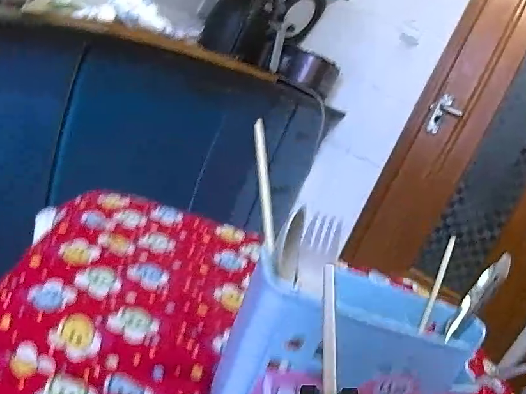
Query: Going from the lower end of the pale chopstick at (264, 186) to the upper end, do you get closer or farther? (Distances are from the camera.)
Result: farther
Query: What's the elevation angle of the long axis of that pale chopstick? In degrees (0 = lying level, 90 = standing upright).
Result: 38 degrees
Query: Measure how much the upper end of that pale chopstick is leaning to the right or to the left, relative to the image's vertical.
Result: left by 5 degrees
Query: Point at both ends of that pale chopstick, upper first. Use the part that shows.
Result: (258, 118) and (271, 253)
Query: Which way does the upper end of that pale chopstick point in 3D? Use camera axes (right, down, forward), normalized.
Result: x=-0.09, y=-0.88, z=0.47
